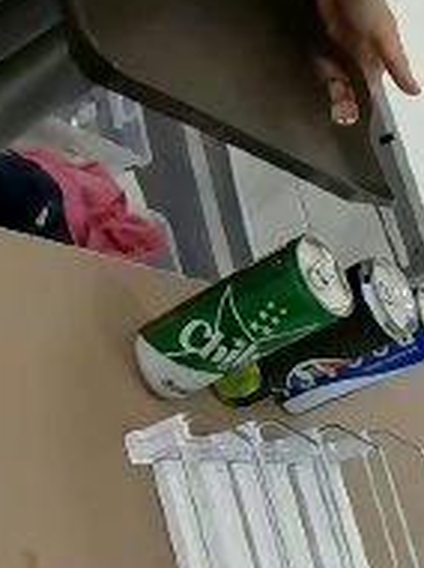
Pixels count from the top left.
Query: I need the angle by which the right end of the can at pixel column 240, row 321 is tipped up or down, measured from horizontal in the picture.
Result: Up by 28 degrees
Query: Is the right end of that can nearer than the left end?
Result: Yes
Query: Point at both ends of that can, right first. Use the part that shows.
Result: column 339, row 269 and column 141, row 375
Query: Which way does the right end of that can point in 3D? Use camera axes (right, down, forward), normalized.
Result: [0.77, -0.43, -0.48]
